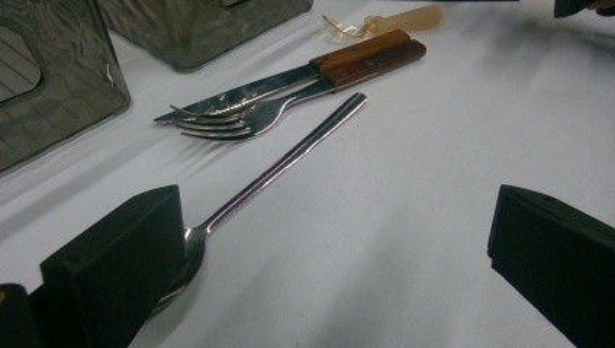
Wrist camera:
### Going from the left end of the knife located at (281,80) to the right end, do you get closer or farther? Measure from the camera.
farther

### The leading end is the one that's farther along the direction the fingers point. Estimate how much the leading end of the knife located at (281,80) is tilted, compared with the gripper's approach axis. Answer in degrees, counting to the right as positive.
56

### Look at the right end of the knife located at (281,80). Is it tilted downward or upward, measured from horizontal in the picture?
upward

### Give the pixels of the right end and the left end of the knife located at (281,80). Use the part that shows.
(409,33) and (157,127)

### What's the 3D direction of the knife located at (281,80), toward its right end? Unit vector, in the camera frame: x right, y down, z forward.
[0.80, -0.43, 0.41]

